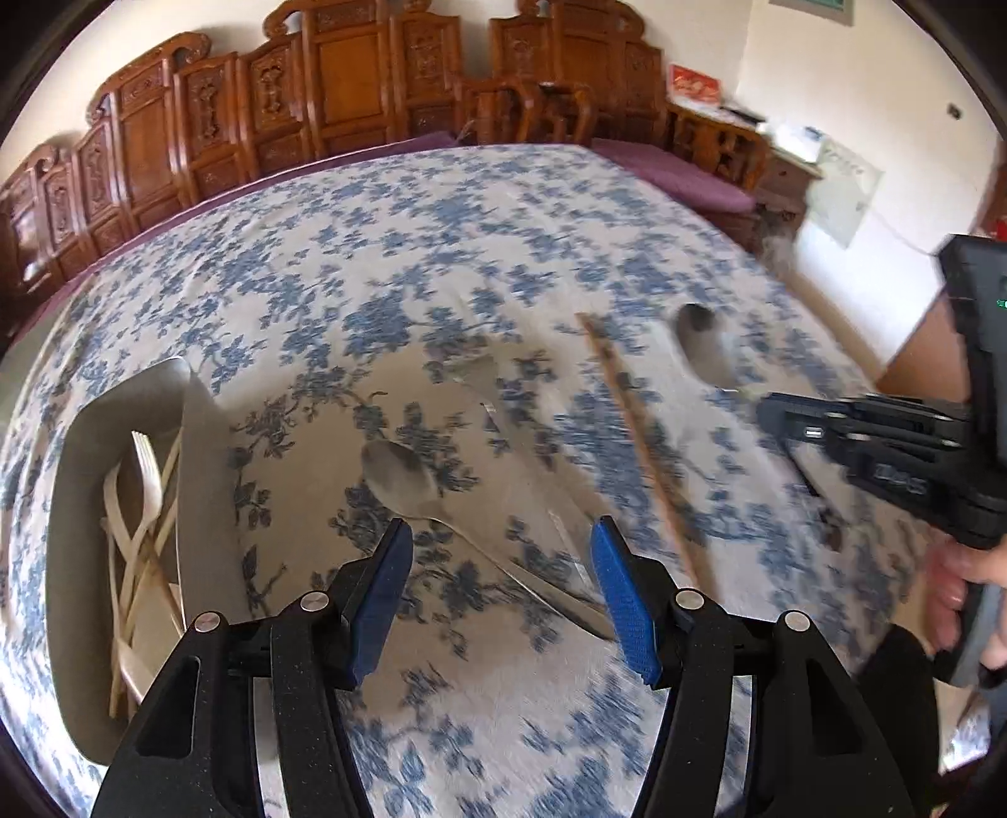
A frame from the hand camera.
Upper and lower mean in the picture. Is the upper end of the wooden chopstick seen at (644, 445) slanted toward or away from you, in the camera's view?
Away

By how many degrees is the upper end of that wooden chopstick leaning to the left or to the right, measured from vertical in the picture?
22° left

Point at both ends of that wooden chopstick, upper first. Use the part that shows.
(583, 311) and (692, 584)

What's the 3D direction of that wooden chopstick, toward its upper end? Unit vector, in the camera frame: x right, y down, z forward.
(-0.17, -0.79, 0.59)

